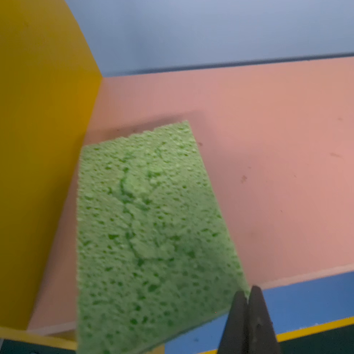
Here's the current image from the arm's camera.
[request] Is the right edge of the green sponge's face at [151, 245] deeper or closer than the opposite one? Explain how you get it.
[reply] Normal (right, down, forward): x=-0.17, y=-0.57, z=-0.80
Result: Closer.
